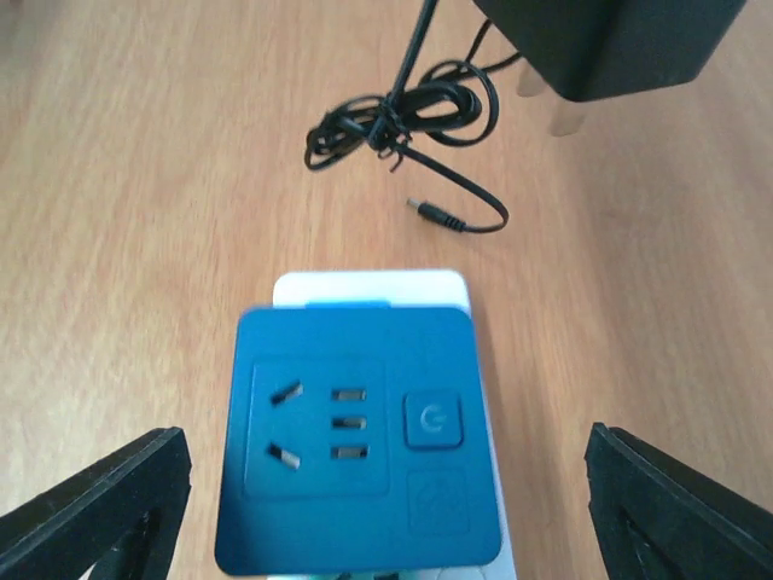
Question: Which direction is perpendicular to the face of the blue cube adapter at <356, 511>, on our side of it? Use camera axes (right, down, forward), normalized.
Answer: [0.08, -0.46, -0.88]

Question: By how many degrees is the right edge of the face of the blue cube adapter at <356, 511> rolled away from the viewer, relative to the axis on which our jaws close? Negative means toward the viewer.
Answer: 5

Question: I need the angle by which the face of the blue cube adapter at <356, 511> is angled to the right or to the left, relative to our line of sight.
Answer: right by 2 deg

